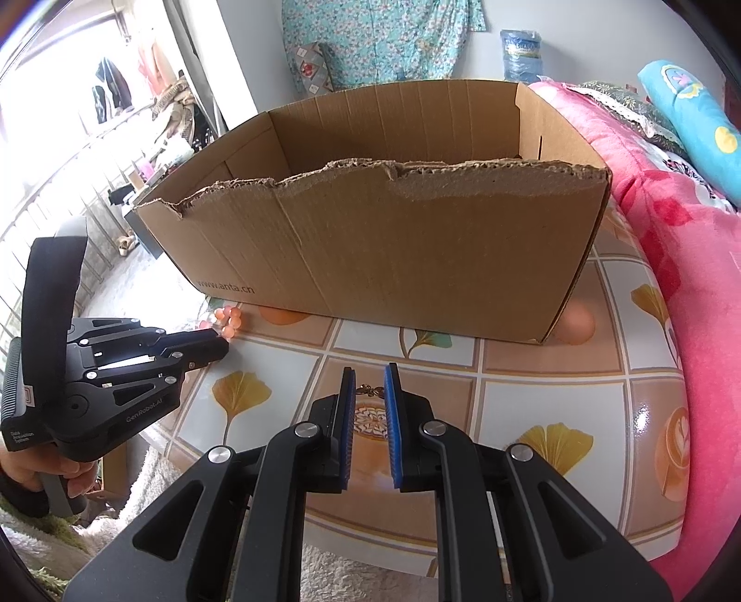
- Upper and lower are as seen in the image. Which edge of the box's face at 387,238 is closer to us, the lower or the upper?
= Upper
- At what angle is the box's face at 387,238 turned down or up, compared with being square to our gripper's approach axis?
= Down by 42°
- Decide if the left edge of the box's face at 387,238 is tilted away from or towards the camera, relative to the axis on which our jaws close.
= Away
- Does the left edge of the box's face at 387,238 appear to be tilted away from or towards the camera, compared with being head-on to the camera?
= Away
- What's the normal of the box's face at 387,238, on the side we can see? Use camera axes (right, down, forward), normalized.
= [-0.29, 0.79, -0.54]
